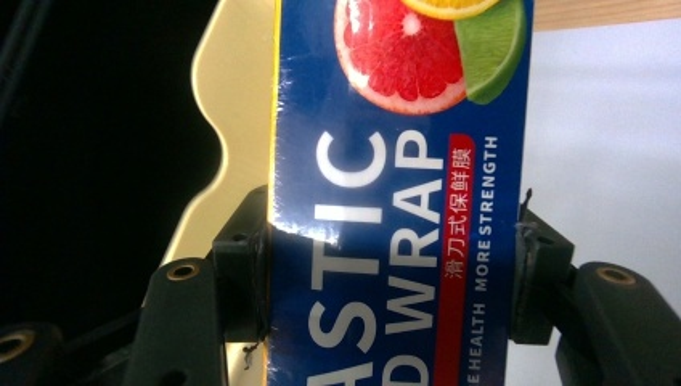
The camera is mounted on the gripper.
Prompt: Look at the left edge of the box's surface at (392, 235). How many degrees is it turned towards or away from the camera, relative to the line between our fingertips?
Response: away by 4°

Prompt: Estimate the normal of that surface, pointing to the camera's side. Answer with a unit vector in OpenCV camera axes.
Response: x=-0.06, y=0.04, z=-1.00

